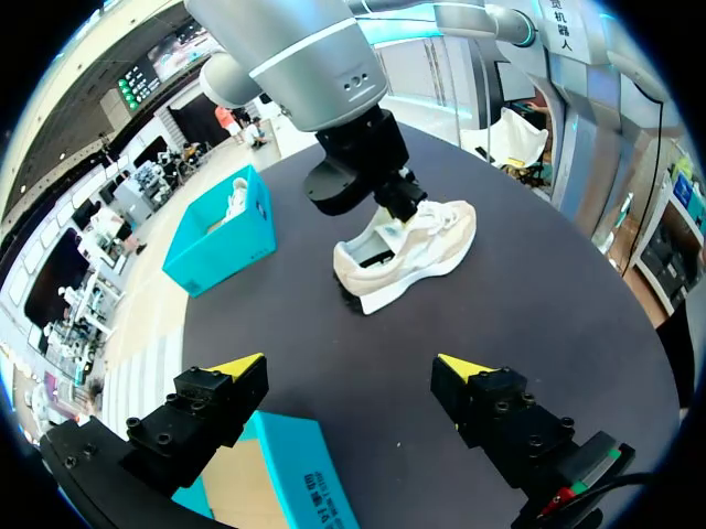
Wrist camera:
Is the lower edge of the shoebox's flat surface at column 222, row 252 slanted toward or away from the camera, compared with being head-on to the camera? Away.
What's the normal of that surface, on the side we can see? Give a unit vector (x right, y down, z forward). [0.36, 0.66, -0.66]
